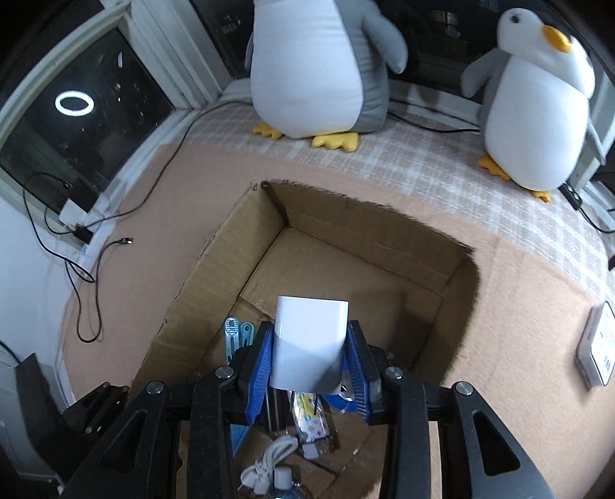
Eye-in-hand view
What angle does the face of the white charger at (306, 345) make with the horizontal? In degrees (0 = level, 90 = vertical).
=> 13 deg
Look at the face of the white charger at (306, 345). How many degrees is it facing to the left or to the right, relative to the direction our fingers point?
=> to the left by 7 deg
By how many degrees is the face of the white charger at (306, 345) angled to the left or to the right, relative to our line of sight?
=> to the left by 6 deg
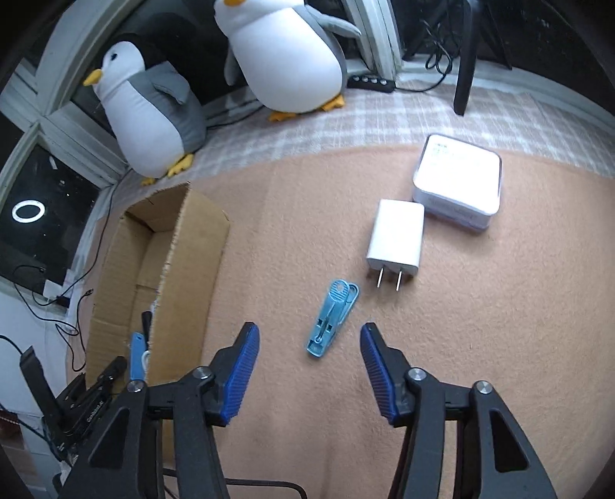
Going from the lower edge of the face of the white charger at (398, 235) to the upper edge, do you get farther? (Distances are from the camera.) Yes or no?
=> yes
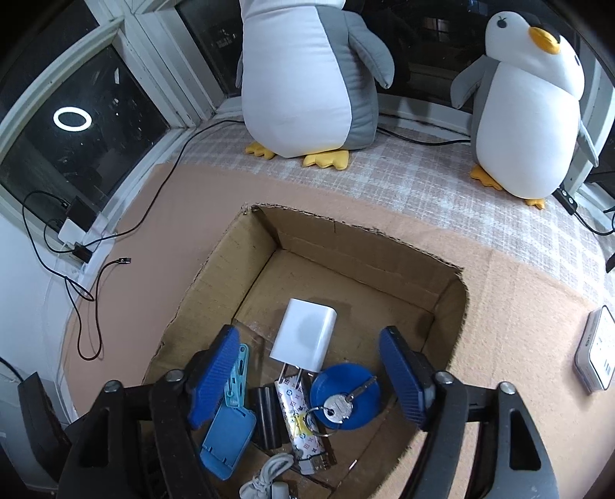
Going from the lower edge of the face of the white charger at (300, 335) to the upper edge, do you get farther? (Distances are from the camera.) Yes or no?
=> yes
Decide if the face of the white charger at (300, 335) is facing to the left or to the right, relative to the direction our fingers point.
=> to the left
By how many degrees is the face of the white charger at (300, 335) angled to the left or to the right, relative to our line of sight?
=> to the left by 18 deg
